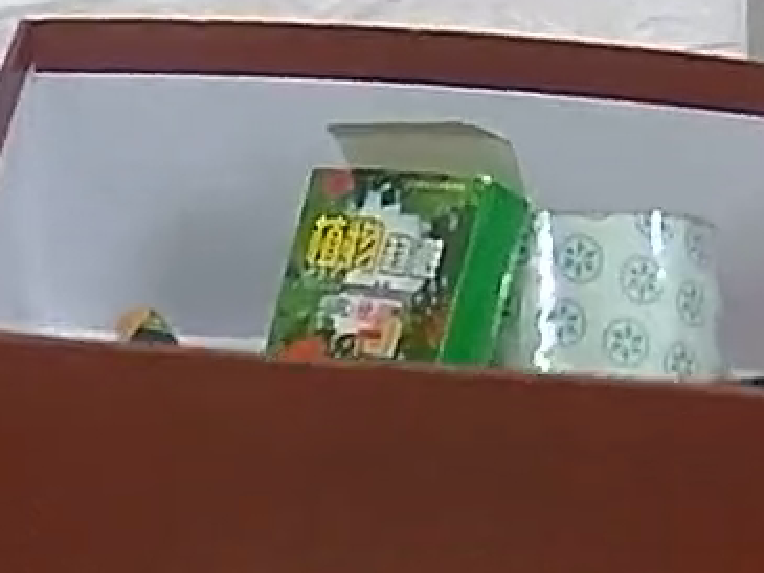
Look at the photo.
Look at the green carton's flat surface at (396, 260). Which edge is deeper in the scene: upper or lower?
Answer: Upper.
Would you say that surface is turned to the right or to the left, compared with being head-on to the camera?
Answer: Left.
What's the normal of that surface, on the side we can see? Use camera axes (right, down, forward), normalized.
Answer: x=-0.39, y=-0.42, z=-0.82
